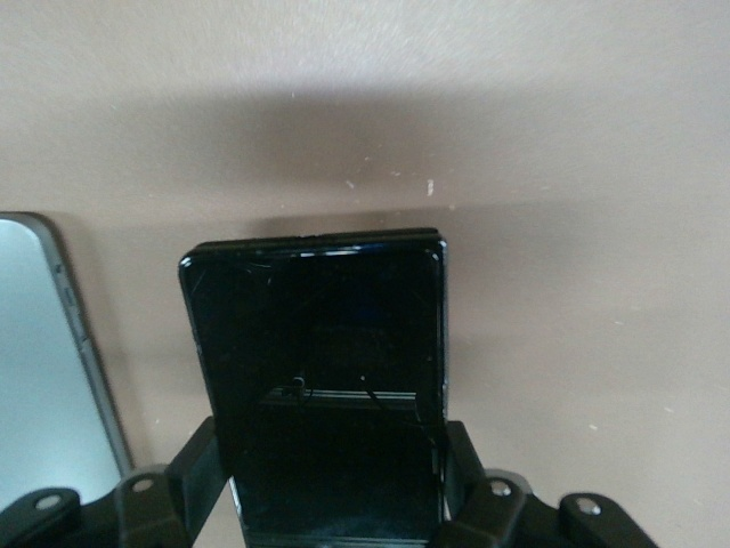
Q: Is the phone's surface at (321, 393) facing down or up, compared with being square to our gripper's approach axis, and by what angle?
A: down by 13 degrees
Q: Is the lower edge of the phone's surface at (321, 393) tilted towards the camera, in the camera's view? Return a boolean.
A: false
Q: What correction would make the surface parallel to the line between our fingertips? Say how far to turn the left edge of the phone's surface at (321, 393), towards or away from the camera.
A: turn it towards the camera by 3 degrees
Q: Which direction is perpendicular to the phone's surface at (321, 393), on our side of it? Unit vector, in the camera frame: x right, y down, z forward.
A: (-0.05, 0.33, -0.94)
